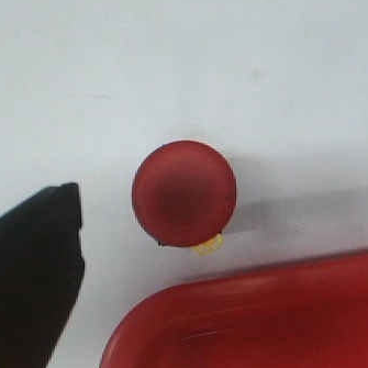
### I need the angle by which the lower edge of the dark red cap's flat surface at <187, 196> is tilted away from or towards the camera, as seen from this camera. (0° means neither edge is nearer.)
9 degrees towards

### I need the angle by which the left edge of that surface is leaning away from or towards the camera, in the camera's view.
2 degrees towards

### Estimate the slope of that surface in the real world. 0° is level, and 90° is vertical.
3 degrees

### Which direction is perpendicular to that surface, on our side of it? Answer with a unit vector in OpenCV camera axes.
[0.03, -0.17, -0.98]

